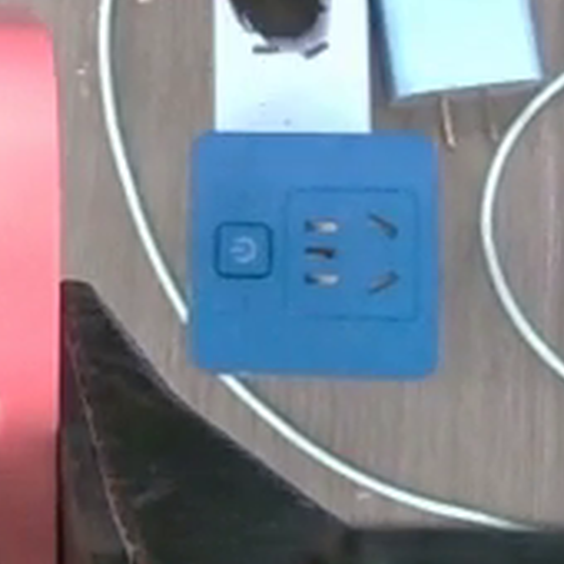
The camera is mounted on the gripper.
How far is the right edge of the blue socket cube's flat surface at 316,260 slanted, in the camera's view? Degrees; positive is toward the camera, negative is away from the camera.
-5
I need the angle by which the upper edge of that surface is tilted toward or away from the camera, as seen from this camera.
4° away from the camera.
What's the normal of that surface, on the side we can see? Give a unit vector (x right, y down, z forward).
(0.07, -0.06, -1.00)
